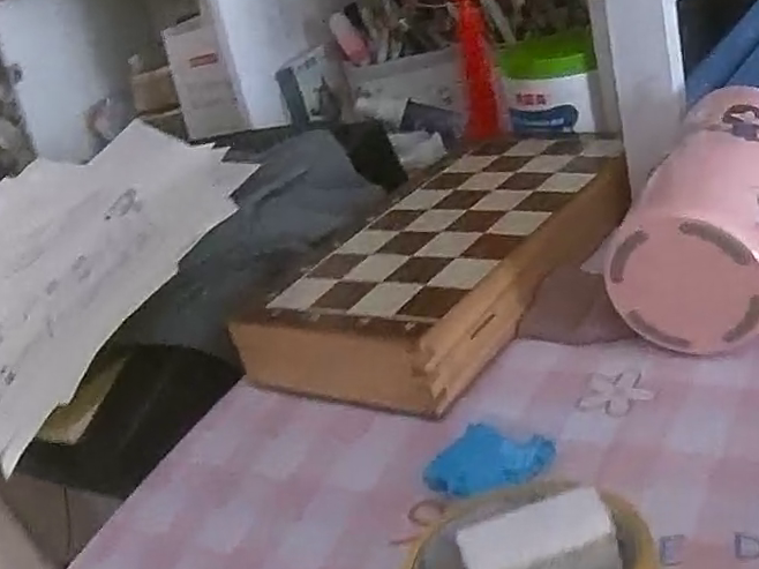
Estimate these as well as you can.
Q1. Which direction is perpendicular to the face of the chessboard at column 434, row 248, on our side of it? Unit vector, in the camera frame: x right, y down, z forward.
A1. x=-0.27, y=-0.87, z=-0.42

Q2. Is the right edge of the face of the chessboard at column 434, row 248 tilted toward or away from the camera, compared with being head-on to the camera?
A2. Toward

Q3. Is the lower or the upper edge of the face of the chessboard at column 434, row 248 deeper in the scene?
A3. Upper

